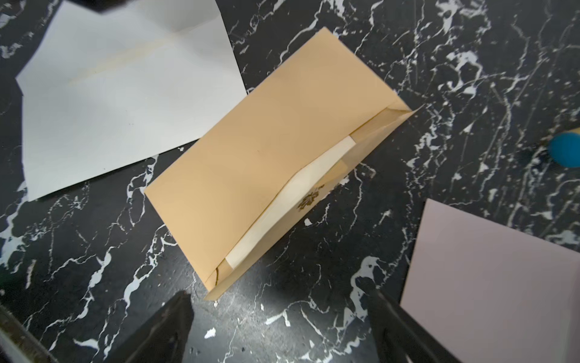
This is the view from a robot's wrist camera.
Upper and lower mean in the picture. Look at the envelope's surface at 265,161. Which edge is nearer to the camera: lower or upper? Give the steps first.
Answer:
Normal (right, down, forward): (-0.03, -0.19, -0.98)
Result: lower
